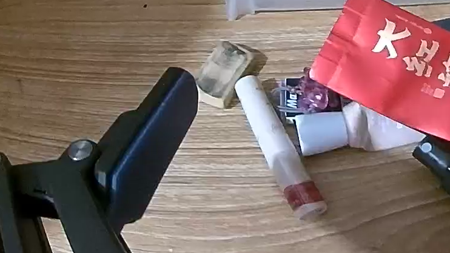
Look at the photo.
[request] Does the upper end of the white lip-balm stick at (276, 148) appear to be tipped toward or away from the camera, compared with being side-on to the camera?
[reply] Away.
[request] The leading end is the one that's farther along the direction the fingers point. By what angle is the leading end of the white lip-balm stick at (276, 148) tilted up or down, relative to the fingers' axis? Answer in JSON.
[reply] {"direction": "up", "degrees": 23}
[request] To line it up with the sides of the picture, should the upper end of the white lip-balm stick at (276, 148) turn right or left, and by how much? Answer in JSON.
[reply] {"turn": "right", "degrees": 27}
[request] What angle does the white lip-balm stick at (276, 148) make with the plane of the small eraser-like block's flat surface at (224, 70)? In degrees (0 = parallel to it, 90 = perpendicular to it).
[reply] 2°.
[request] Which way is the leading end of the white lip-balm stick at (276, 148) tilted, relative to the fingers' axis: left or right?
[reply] Left.
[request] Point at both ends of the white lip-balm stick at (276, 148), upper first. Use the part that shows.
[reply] (243, 77) and (314, 217)
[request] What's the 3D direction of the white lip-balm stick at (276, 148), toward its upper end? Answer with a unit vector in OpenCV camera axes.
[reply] (-0.30, -0.81, 0.51)
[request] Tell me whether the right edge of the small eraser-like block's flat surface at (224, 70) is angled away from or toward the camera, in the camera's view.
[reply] Toward.
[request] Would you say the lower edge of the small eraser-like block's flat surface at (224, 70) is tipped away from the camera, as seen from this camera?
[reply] No.
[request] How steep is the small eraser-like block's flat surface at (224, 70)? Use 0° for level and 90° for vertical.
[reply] 1°.
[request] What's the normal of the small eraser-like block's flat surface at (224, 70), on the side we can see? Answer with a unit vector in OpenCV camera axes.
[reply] (-0.15, -0.46, -0.88)
